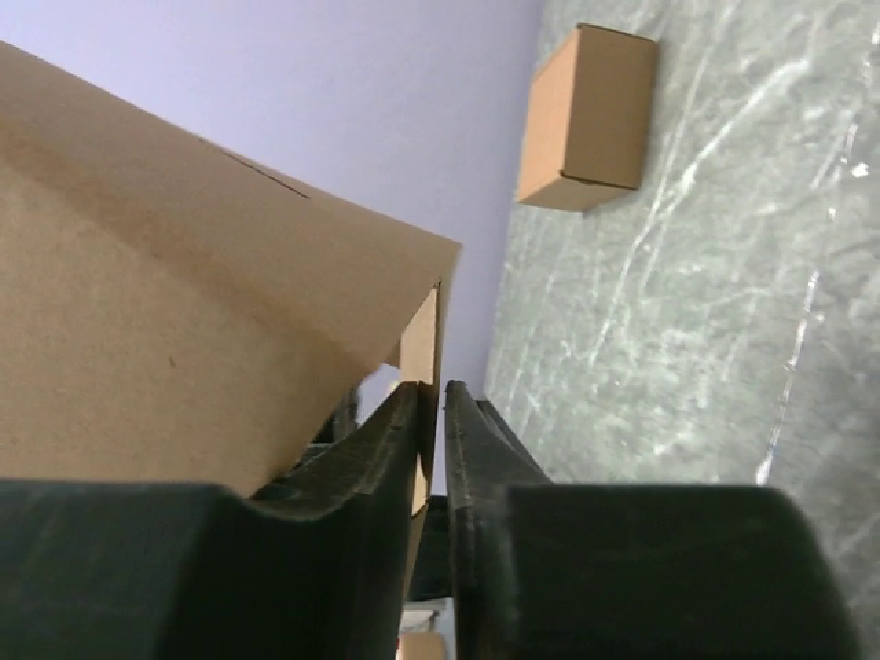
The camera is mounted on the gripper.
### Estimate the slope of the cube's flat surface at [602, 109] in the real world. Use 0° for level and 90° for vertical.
89°

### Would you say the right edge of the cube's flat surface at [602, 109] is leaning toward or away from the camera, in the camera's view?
Away

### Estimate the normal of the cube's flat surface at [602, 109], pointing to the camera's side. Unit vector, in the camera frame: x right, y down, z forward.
x=0.15, y=0.06, z=-0.99

